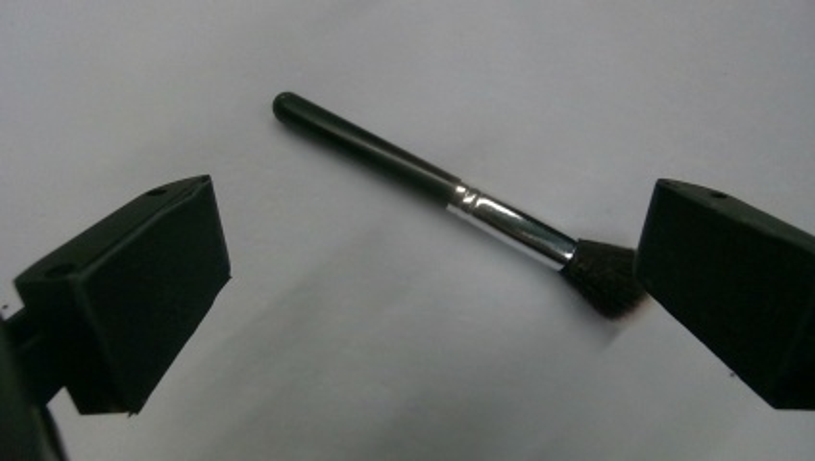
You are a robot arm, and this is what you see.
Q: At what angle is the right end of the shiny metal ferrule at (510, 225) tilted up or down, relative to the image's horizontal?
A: 28° down
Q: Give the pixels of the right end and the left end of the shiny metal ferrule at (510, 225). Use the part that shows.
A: (571, 257) and (452, 194)
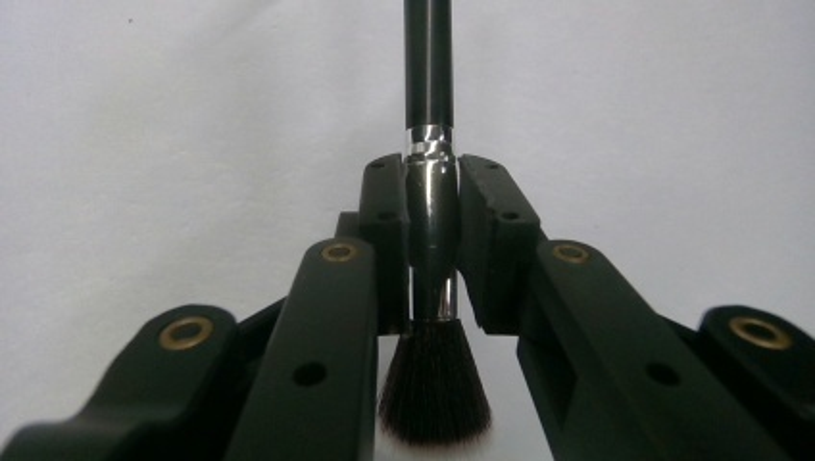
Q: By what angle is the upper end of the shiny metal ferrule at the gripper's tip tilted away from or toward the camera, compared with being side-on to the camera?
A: 4° toward
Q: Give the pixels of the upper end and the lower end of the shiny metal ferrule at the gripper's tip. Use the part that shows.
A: (432, 125) and (436, 319)
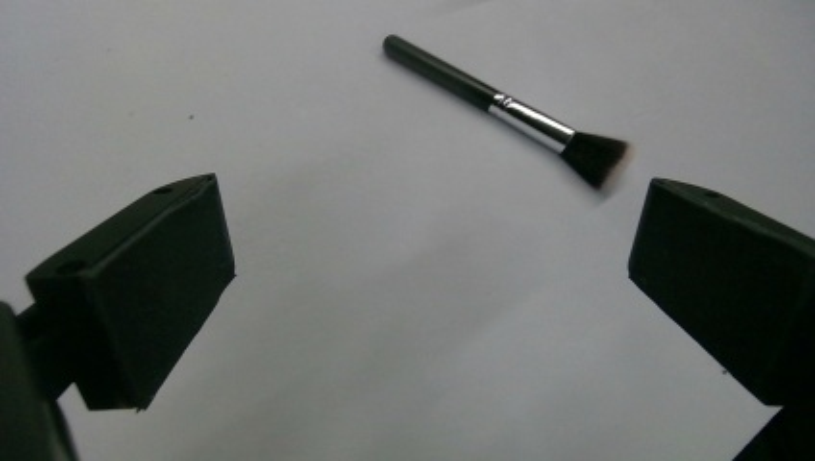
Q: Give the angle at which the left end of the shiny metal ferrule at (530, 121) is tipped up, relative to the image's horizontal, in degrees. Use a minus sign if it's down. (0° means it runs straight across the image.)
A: 28
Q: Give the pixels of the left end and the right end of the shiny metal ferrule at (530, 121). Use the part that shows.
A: (492, 101) and (568, 142)
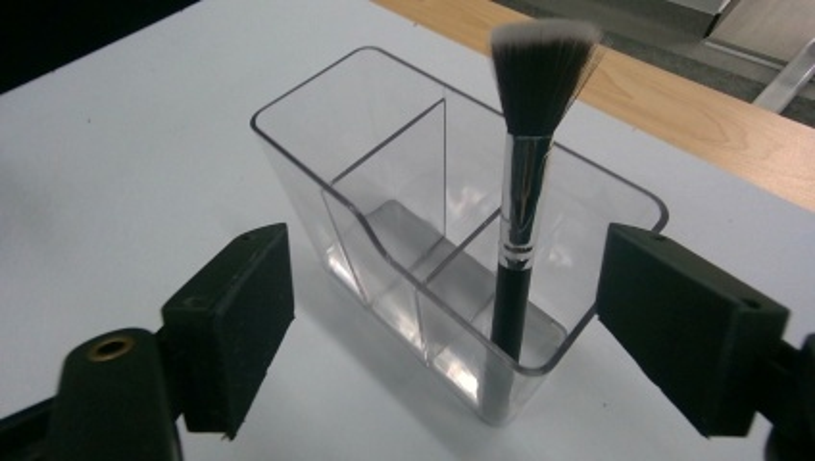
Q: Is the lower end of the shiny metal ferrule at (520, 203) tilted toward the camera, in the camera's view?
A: No
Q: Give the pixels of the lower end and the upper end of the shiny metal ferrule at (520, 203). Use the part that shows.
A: (513, 268) and (526, 136)
